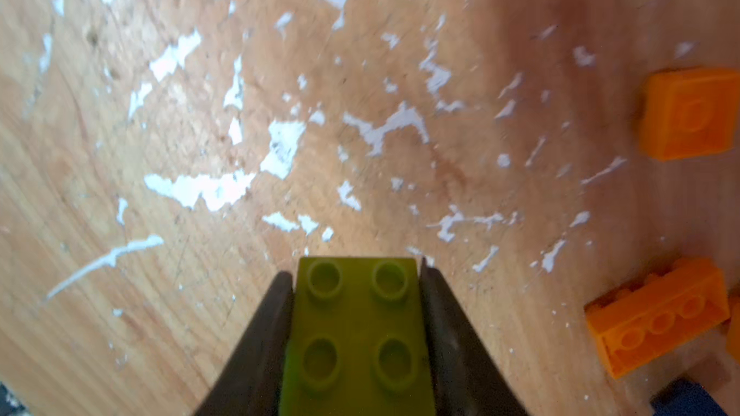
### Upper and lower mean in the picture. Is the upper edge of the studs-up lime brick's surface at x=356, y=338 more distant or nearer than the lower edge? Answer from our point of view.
More distant.

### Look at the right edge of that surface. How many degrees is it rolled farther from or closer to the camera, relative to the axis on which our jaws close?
Closer by 1 degree.

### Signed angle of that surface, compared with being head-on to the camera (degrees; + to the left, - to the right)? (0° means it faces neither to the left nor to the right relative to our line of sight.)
1

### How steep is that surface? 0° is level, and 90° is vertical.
65 degrees.

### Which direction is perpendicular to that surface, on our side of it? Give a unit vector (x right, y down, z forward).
(0.01, -0.49, -0.87)

